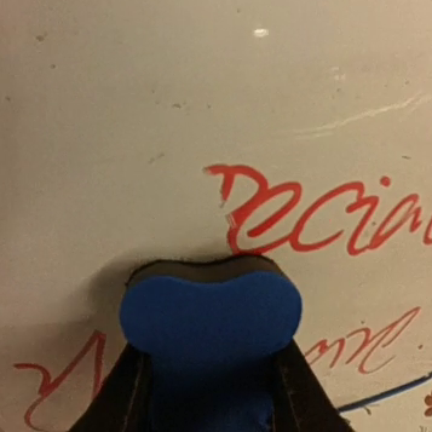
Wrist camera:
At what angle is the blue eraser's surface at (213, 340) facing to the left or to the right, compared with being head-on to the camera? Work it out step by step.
Normal (right, down, forward): (0.10, 0.18, -0.98)
Result: 6 degrees to the right
